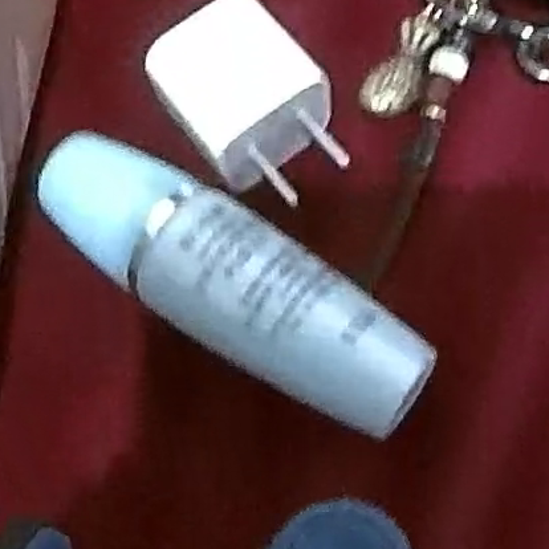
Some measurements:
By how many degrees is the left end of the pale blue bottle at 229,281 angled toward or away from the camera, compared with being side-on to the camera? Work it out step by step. Ends: left 50,152; right 412,407
Axis, right to left (right, down, forward): x=-0.79, y=-0.54, z=0.28
Result: Away by 20°
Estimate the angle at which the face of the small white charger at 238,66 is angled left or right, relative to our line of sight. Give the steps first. Normal (right, down, forward): x=-0.12, y=-0.25, z=-0.96
Result: Left by 10°
